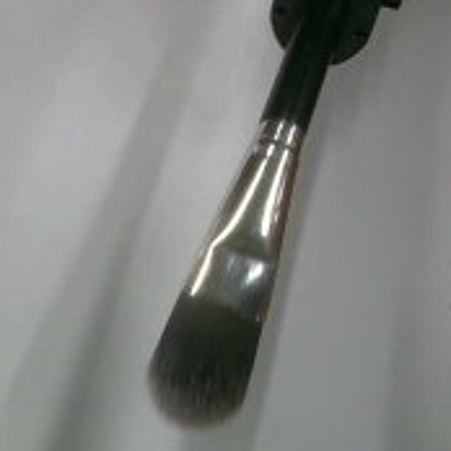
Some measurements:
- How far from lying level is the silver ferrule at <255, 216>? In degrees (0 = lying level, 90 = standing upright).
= 2 degrees.
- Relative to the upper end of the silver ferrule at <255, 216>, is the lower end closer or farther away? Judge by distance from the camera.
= Closer.
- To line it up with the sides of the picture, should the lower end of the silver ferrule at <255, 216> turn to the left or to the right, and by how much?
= Turn it 17 degrees to the right.
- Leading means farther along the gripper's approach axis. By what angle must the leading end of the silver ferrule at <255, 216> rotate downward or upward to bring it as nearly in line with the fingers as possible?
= Turn it 42 degrees downward.
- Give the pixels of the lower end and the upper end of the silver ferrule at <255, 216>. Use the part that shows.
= <225, 311> and <285, 120>
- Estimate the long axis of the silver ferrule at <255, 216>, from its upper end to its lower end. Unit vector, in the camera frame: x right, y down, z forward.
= (-0.29, 0.85, -0.44)
